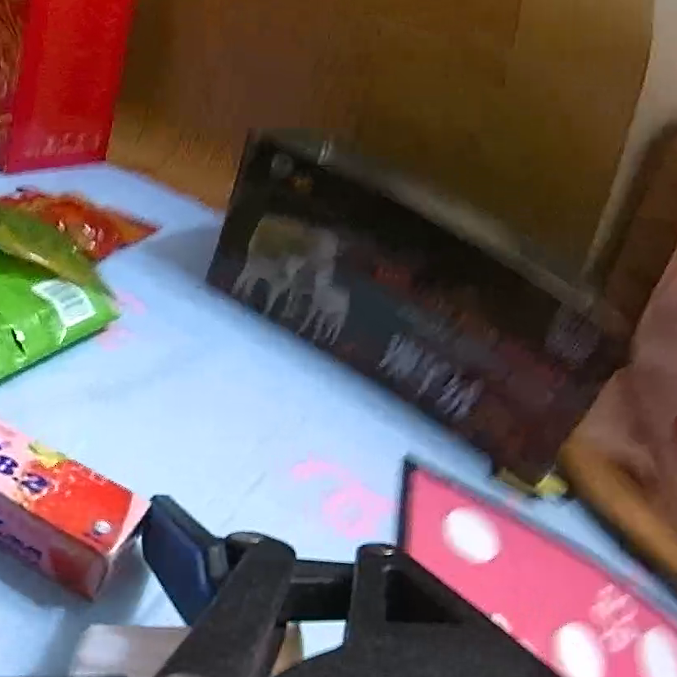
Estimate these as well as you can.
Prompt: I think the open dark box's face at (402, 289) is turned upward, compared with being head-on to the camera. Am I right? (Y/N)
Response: N

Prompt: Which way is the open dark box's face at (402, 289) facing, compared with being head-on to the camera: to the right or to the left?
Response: to the left

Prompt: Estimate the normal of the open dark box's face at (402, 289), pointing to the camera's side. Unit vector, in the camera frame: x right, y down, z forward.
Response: [-0.30, 0.26, -0.92]

